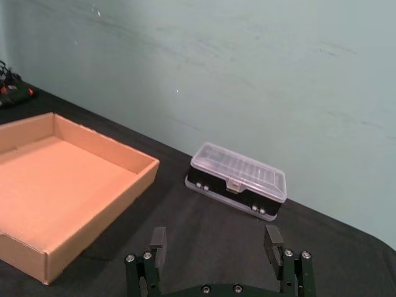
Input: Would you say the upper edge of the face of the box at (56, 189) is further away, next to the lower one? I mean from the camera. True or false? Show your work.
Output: Normal (right, down, forward): [0.28, -0.86, -0.43]
Result: True
